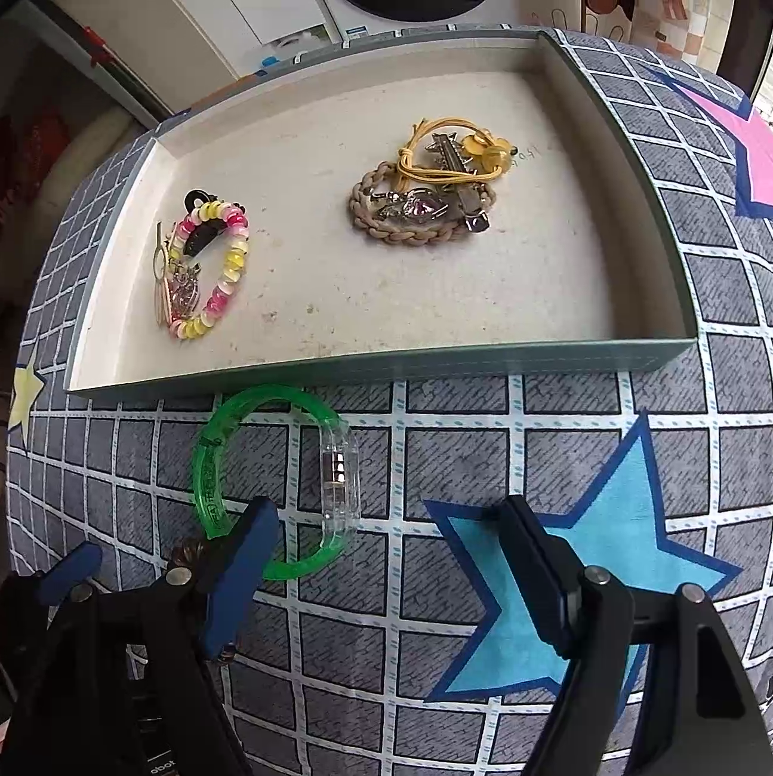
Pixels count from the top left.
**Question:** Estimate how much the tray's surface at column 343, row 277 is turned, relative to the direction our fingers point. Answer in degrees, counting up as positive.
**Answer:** 24

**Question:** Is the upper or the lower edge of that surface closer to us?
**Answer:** Lower.

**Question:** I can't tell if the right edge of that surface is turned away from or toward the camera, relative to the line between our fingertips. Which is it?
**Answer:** Toward.

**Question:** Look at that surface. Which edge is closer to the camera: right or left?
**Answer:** Right.

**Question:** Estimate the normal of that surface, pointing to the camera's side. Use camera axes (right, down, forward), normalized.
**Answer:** x=-0.26, y=-0.20, z=-0.94

